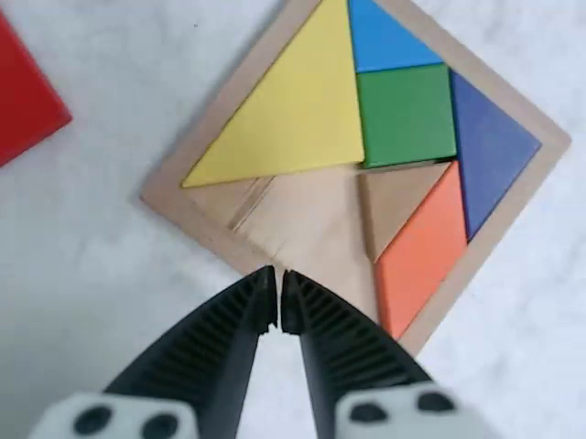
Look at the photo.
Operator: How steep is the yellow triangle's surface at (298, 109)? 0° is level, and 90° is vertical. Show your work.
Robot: Normal (right, down, forward): (0.04, 0.02, -1.00)
Up: (0.06, 0.03, -1.00)
Result: 1°
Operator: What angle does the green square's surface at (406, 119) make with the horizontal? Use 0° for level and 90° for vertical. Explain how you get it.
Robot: Normal (right, down, forward): (0.05, 0.02, -1.00)
Up: (0.06, 0.03, -1.00)
Result: 1°
